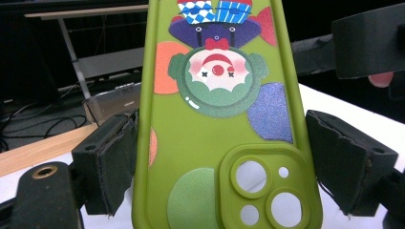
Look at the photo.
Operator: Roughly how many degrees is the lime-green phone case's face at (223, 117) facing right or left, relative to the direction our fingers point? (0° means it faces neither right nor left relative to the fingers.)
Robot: 1 deg right
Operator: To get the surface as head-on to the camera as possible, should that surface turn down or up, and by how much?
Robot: turn it 19 deg down
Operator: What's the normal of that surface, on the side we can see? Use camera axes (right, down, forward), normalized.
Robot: [0.01, -0.34, -0.94]
